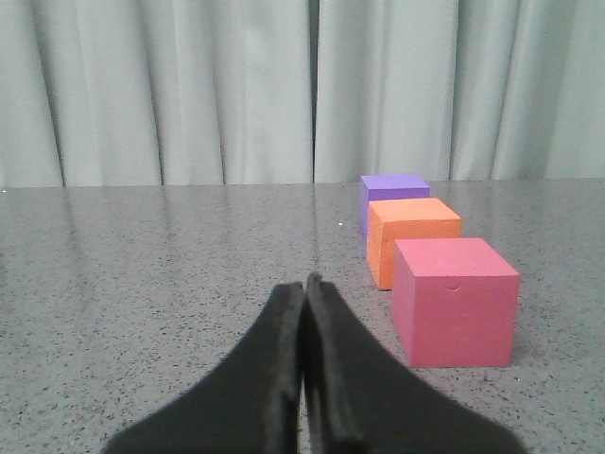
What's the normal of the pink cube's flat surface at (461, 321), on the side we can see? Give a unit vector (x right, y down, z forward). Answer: [-0.01, 0.34, -0.94]
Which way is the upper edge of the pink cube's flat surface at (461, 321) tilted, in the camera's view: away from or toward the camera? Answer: Toward.
